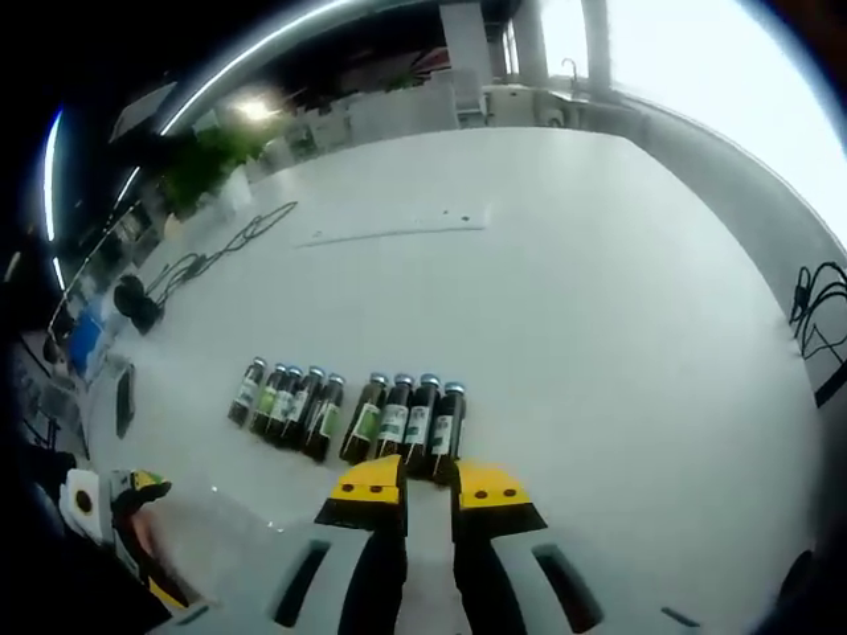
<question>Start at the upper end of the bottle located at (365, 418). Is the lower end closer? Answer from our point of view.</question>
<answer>yes</answer>
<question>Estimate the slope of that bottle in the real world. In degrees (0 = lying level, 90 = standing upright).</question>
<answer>1 deg</answer>
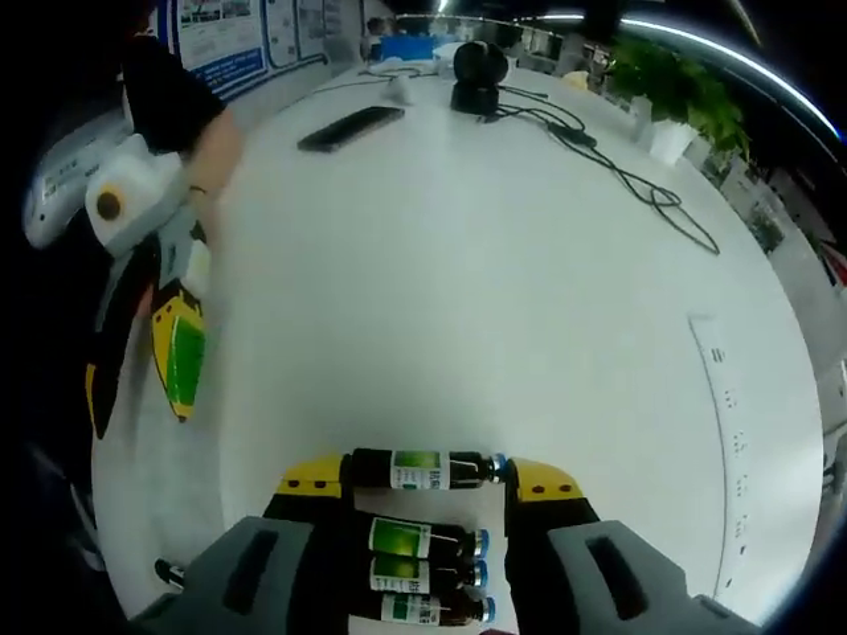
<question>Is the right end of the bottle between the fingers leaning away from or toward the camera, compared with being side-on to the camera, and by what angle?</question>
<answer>toward by 1 deg</answer>
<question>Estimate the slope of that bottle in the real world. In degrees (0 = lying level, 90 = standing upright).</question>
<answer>2 deg</answer>
